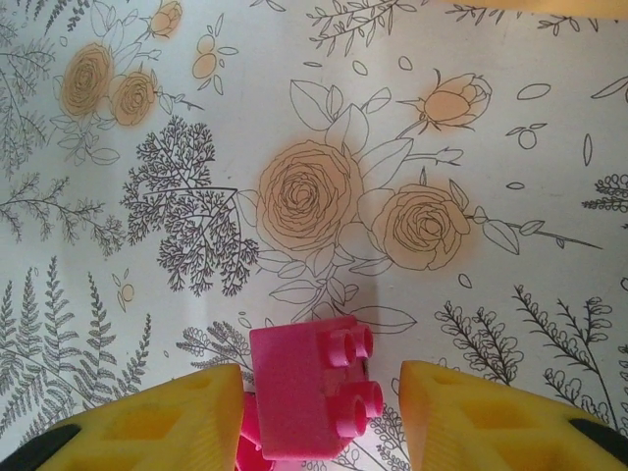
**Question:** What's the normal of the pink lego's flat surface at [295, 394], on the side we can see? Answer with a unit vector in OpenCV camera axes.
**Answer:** [-0.35, -0.28, -0.89]

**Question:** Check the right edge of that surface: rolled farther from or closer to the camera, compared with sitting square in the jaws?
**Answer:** Closer to the camera

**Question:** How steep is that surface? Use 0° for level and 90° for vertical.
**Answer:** 9°

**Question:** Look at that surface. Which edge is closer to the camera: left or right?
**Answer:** The right edge

